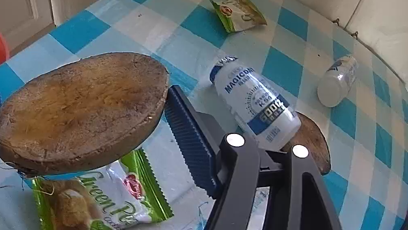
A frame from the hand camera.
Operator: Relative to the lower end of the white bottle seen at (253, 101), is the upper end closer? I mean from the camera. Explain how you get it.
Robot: Ends: upper (218, 61); lower (286, 143)
Axis, lower to upper (right, down, forward): x=-0.53, y=-0.74, z=0.42
Result: no
